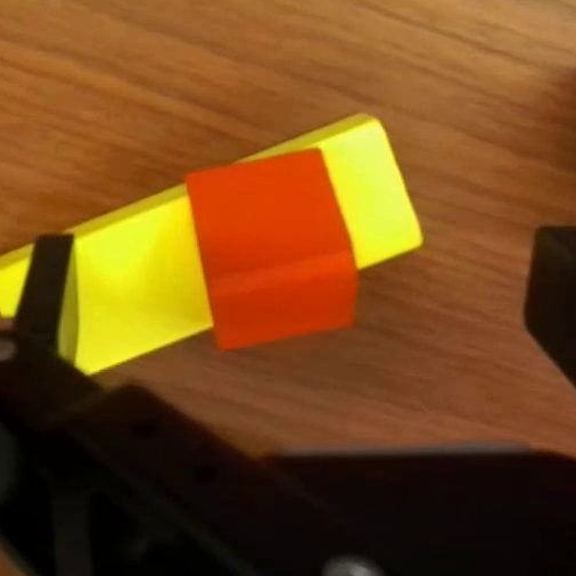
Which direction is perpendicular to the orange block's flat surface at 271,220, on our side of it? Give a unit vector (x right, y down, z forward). [-0.03, -0.44, -0.90]
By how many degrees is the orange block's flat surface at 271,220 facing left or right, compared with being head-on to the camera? 3 deg left
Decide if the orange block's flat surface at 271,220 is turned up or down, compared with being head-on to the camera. Up
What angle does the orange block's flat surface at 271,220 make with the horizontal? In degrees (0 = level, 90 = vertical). 45 deg
